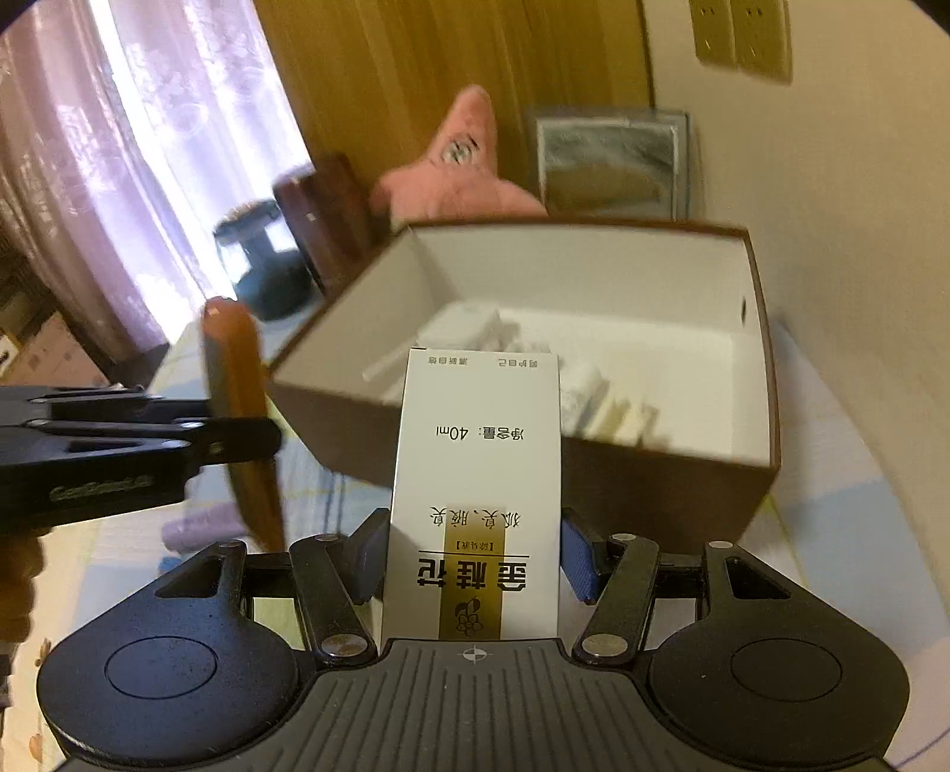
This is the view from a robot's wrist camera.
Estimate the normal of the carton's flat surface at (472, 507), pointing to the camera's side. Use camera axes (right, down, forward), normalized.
(-0.02, -0.43, -0.90)
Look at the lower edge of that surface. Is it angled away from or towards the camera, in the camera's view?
towards
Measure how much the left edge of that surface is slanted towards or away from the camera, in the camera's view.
away by 2°
